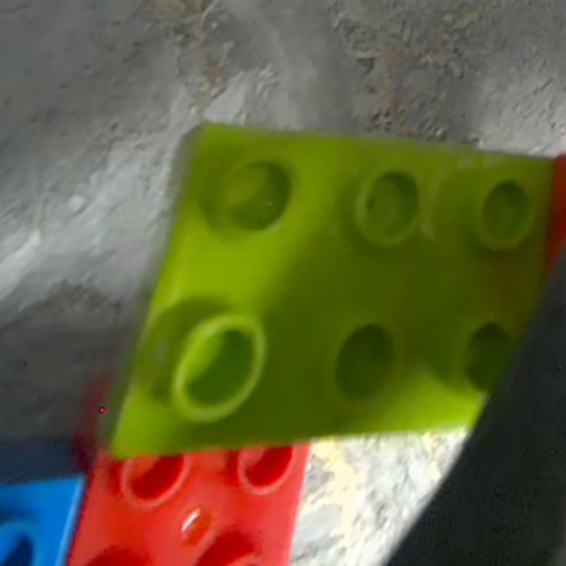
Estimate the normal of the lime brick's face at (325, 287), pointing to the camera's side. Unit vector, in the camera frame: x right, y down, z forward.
(0.08, 0.10, -0.99)
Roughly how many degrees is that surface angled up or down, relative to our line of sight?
Down by 6 degrees.
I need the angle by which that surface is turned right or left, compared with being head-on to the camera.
Right by 7 degrees.
